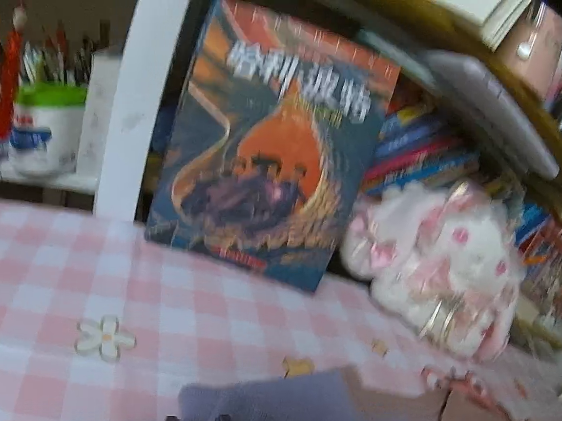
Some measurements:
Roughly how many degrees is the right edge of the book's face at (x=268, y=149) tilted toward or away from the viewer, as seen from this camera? Away by 5 deg.
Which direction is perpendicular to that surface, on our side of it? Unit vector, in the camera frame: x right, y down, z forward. [0.12, 0.18, -0.98]
